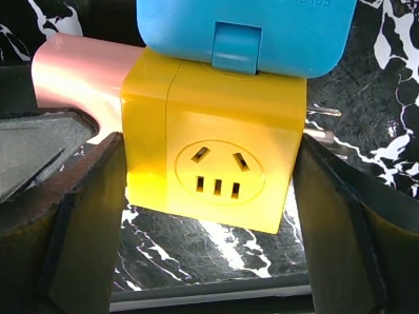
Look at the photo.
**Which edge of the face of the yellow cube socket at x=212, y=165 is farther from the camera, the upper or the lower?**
Lower.

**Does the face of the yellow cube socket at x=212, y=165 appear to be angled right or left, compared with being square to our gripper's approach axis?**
Left.

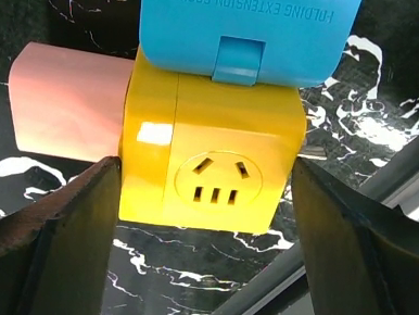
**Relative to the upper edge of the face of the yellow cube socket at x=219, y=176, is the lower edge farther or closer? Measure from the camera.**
Farther.

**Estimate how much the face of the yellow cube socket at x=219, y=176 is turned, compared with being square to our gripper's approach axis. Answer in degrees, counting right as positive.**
2

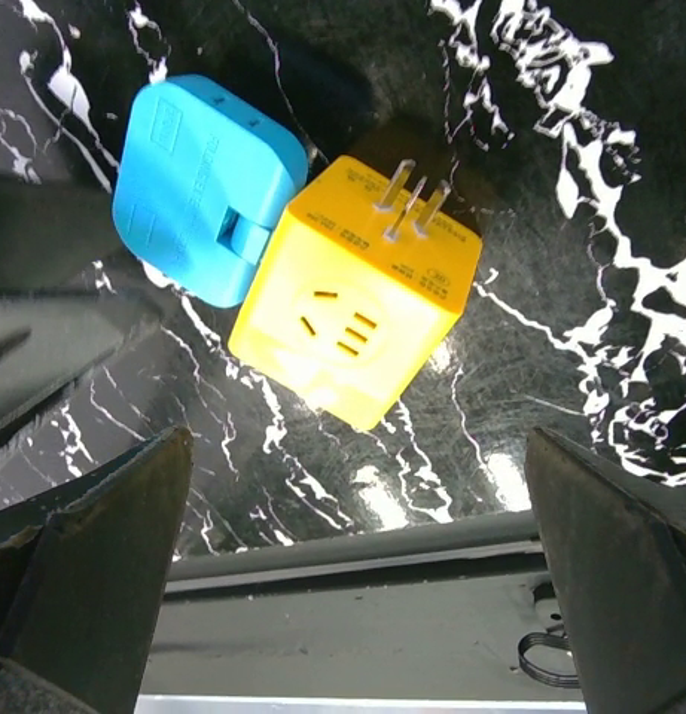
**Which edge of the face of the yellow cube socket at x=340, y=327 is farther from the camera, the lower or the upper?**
Lower.

